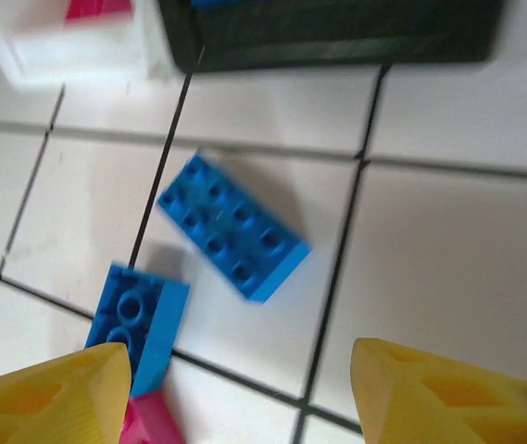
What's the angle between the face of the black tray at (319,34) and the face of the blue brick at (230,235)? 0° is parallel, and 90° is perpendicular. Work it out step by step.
Normal (right, down, forward): x=-0.38, y=0.54, z=-0.75
Other normal: x=-0.35, y=-0.22, z=-0.91
Result: 46 degrees

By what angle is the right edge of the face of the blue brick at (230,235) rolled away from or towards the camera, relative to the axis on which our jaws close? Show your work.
Normal (right, down, forward): x=-0.35, y=-0.22, z=-0.91
Line between the fingertips: x=1.00, y=-0.02, z=0.08
Result: towards the camera by 24 degrees

